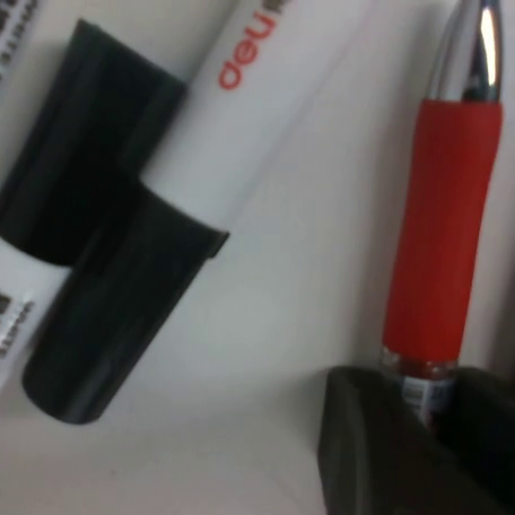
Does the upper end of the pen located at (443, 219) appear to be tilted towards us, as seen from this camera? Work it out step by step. Ends: upper (482, 0); lower (407, 420)
Axis, lower to upper (right, down, forward): [0.10, -0.97, -0.23]
Result: Yes
